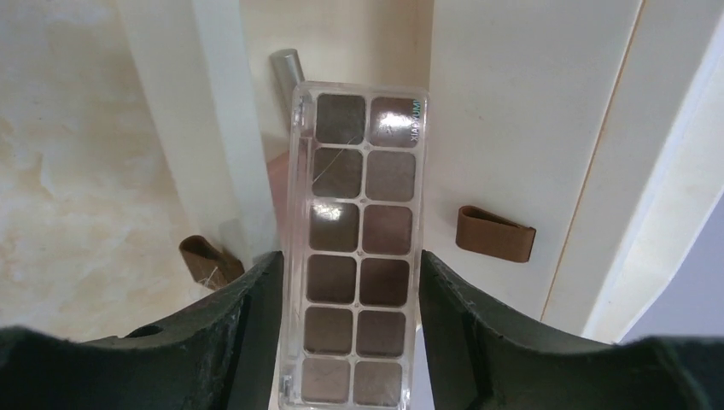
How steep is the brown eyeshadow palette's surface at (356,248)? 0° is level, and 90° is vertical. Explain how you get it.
Normal (right, down, forward): [-0.01, 0.06, -1.00]
Up: [0.70, 0.36, -0.62]
Result: 51°

